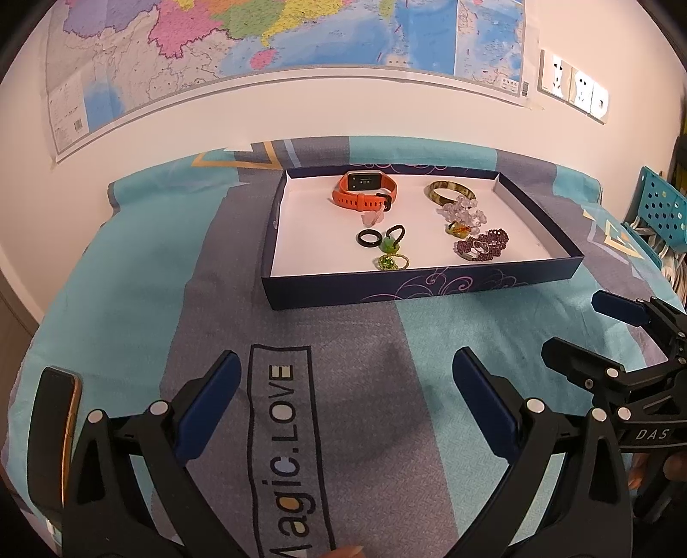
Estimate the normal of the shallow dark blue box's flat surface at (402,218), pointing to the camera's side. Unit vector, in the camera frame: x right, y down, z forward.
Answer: [0.00, -0.69, -0.73]
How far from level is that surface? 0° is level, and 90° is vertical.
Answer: 1 degree
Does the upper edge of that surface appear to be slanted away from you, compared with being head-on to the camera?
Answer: Yes
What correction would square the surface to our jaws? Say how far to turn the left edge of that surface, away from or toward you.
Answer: Turn it toward me by 1 degree
